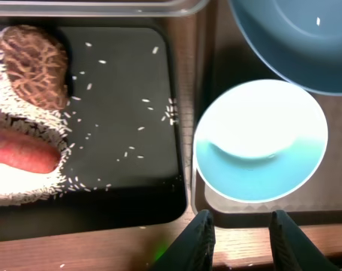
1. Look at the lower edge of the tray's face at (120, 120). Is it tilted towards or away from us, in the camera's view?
away from us
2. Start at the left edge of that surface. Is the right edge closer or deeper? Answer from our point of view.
closer
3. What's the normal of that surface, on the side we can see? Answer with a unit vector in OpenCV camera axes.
[-0.08, 0.42, -0.90]
